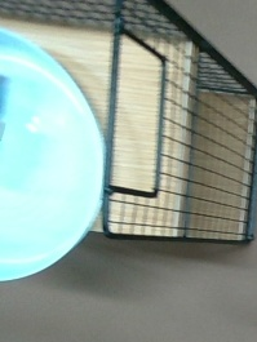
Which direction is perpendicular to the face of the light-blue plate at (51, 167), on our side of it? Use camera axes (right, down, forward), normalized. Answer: (-0.53, -0.09, -0.84)
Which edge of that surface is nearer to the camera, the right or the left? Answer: the right edge
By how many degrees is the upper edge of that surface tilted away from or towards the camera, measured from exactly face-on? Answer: away from the camera by 6°
